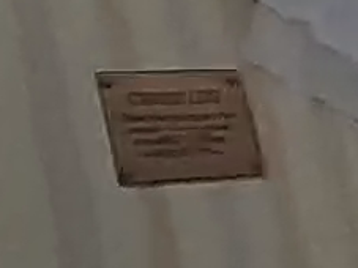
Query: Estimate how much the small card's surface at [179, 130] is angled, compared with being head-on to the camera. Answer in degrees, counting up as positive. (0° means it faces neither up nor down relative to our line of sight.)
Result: 29
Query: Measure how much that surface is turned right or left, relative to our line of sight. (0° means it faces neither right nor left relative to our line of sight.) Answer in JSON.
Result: {"direction": "right", "degrees": 30}
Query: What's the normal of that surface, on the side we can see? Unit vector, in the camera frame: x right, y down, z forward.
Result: x=0.46, y=-0.42, z=-0.78
